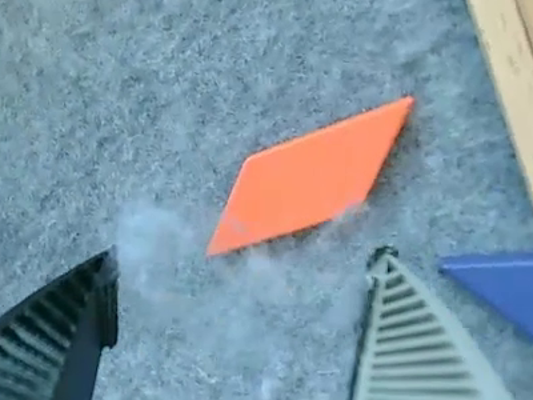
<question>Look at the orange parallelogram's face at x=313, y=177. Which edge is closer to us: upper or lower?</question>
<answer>the upper edge</answer>
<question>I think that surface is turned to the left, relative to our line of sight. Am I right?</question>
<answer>yes</answer>
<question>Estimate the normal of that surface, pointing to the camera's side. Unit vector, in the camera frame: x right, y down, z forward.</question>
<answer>[-0.25, 0.22, -0.94]</answer>
